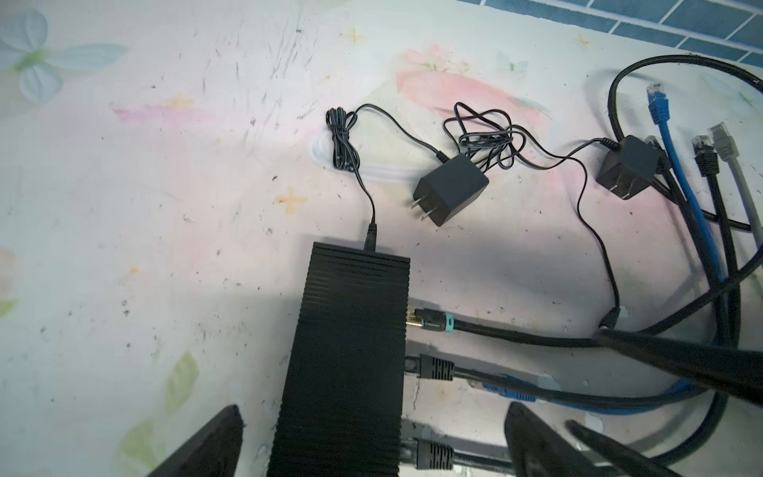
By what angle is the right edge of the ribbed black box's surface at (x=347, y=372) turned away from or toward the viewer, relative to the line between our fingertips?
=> 8 degrees away
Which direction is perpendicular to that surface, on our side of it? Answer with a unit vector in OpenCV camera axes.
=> x=0.18, y=-0.44, z=-0.88
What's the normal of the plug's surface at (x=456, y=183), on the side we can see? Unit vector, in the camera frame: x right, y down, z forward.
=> x=0.18, y=-0.45, z=-0.88
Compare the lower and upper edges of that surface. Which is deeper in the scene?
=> upper
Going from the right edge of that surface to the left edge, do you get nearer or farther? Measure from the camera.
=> nearer
